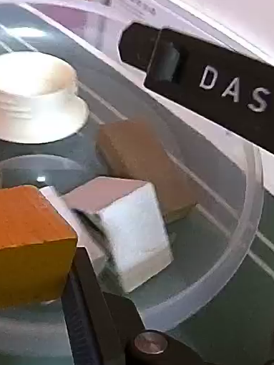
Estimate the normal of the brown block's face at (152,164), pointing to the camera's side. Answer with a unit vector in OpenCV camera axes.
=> x=0.33, y=-0.58, z=-0.75
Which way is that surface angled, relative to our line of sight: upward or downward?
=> up
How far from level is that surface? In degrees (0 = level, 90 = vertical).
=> 4 degrees
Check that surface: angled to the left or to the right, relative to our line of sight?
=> right
